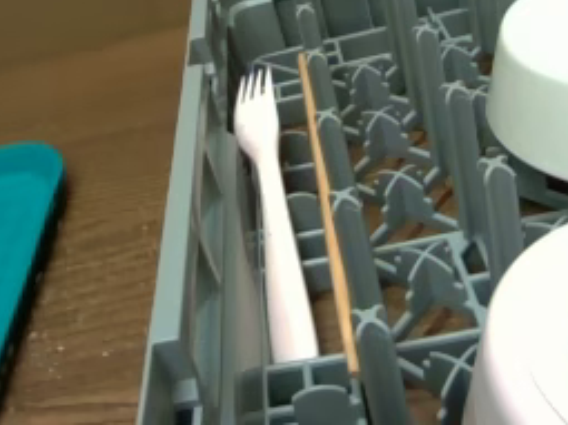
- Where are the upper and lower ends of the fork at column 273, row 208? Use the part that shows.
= column 249, row 71 and column 298, row 359
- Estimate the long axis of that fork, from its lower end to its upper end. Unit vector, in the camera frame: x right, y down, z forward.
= [-0.16, -0.92, 0.37]
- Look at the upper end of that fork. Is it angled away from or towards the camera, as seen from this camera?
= Away from the camera.
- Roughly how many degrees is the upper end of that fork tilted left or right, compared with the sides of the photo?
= 10 deg left.
